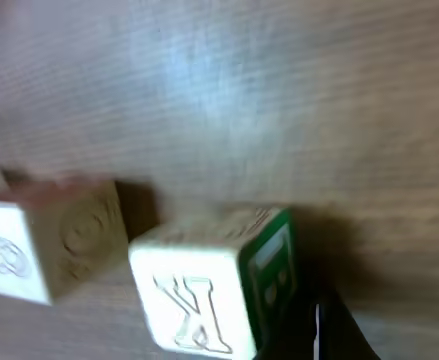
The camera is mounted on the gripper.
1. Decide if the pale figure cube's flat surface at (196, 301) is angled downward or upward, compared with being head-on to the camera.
Down.
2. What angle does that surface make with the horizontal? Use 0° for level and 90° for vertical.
2°.
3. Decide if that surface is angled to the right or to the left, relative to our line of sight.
Left.
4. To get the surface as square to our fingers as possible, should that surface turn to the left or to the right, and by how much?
Turn it 15° right.
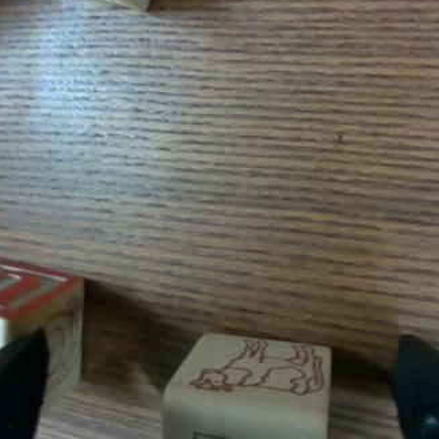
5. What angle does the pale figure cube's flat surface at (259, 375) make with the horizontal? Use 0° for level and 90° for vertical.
90°.
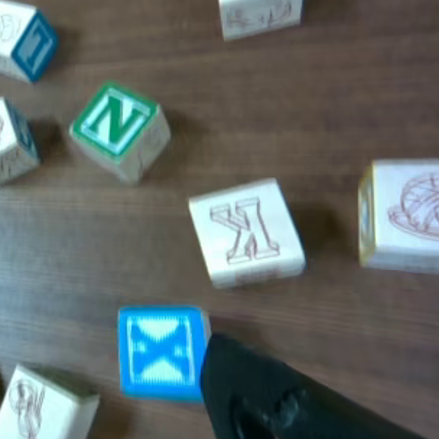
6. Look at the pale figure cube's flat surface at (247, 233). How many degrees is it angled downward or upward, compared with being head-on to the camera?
11° up.
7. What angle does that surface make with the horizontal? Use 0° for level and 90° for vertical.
2°.
